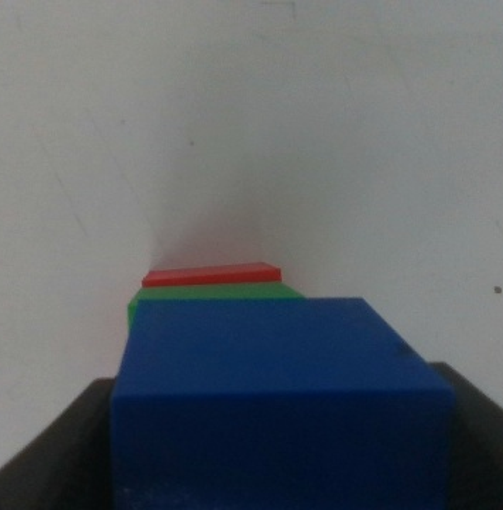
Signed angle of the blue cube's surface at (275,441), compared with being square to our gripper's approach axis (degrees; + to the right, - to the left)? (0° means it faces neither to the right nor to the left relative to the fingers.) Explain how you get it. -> Normal (right, down, forward): [0.14, -0.02, -0.99]
Fingers: [0.00, -0.37, 0.93]
Result: 10
